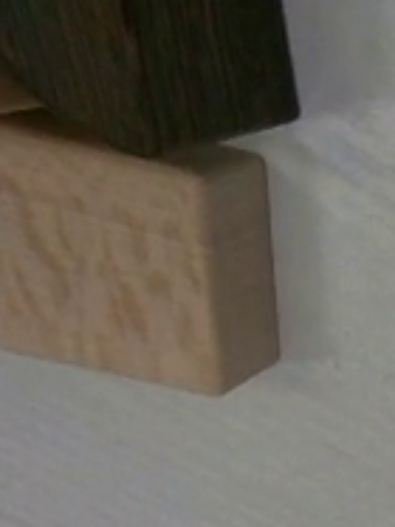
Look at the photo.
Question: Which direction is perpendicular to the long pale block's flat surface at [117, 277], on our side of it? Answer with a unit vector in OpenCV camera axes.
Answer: x=-0.52, y=0.29, z=-0.81

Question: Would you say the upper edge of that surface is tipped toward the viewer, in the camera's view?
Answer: yes

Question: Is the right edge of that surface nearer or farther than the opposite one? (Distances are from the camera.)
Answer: nearer

